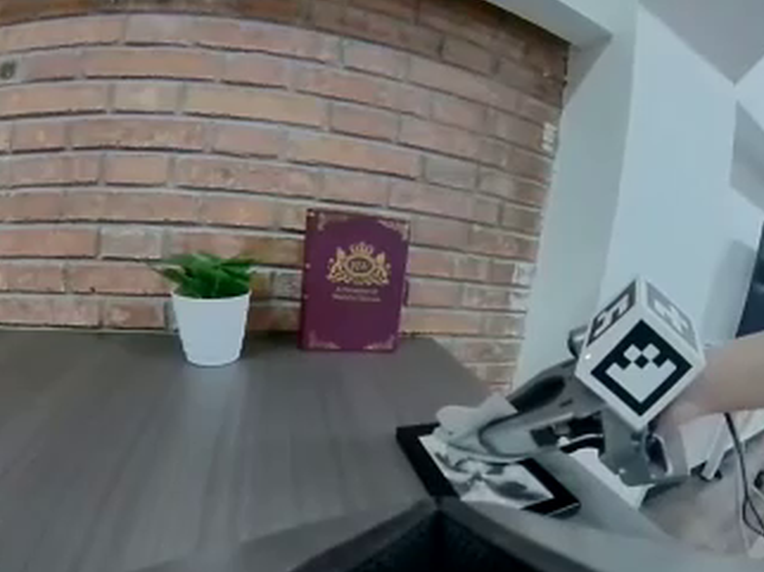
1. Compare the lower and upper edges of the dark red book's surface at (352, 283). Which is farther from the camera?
the lower edge
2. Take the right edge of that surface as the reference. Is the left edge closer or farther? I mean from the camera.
closer
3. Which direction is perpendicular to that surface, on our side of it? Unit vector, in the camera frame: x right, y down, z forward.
[0.22, 0.17, -0.96]
